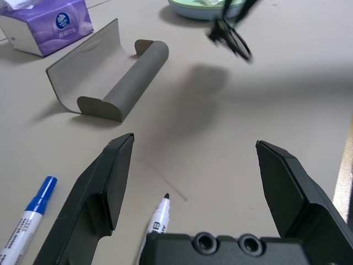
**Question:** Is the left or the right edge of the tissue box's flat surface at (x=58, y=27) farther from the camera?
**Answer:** right

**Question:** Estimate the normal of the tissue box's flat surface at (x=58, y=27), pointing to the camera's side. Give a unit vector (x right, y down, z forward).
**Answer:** [0.86, 0.35, -0.37]

